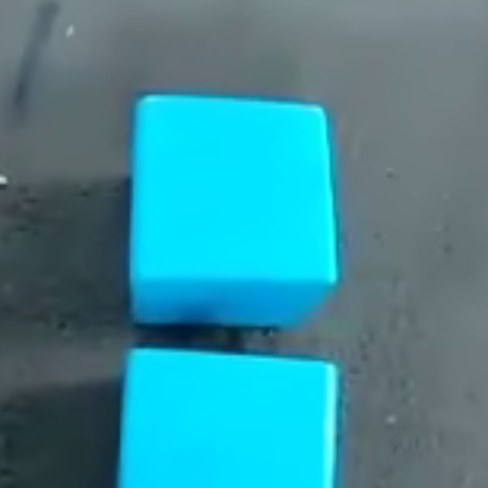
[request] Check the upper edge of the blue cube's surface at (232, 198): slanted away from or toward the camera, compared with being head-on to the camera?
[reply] Away from the camera
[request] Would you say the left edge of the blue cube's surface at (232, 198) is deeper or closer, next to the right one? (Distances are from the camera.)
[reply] Closer
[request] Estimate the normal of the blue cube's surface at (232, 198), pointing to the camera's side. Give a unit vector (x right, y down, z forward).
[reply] [0.17, -0.31, -0.93]
